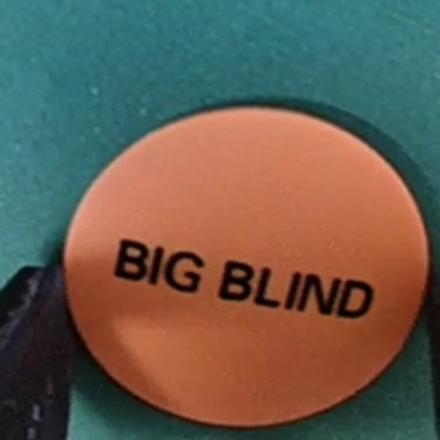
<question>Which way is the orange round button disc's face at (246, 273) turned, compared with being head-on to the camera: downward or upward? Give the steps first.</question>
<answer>Normal (right, down, forward): x=0.00, y=0.35, z=-0.94
Result: downward</answer>
